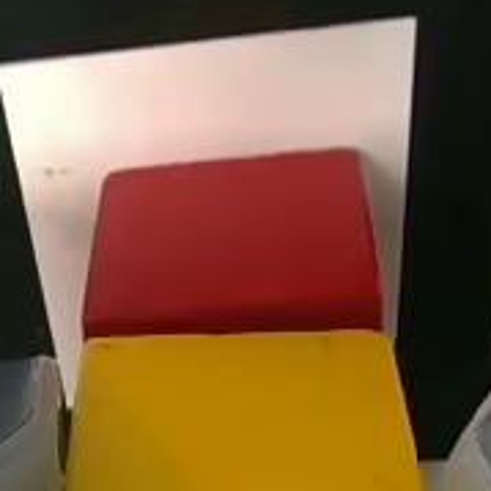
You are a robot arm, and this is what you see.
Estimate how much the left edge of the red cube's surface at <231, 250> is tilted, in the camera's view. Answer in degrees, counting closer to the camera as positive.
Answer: -6
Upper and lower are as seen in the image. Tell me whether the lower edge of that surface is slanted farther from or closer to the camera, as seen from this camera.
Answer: closer to the camera
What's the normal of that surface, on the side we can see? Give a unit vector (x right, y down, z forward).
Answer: [-0.05, -0.84, -0.54]
